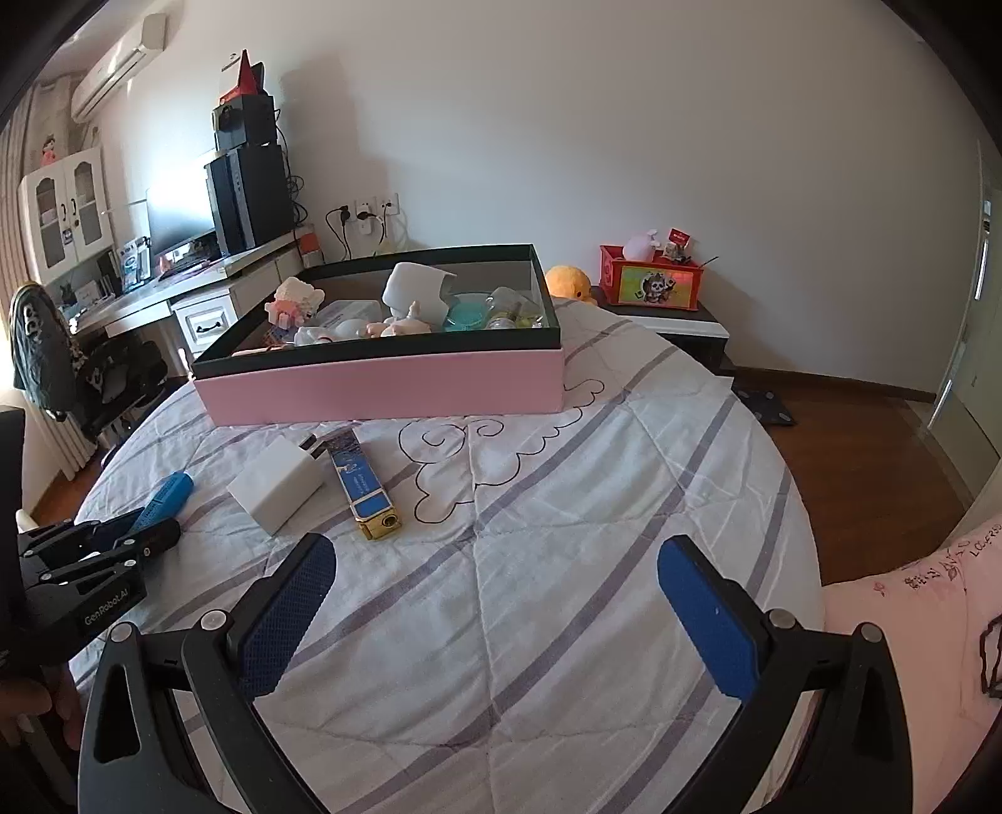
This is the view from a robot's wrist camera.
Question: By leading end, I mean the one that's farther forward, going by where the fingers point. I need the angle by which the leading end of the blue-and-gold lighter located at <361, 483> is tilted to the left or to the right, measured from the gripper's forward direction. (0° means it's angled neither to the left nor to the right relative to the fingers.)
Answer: left by 35 degrees

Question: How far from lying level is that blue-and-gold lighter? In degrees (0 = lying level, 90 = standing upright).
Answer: 1 degree

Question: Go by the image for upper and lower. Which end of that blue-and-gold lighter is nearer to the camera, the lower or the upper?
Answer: lower

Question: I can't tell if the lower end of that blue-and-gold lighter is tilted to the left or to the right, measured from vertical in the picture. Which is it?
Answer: right

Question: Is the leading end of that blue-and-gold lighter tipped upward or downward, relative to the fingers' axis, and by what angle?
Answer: up by 23 degrees

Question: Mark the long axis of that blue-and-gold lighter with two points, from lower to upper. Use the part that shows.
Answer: <386, 535> and <337, 431>

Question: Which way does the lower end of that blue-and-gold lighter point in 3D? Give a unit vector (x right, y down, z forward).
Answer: (0.55, 0.48, -0.69)

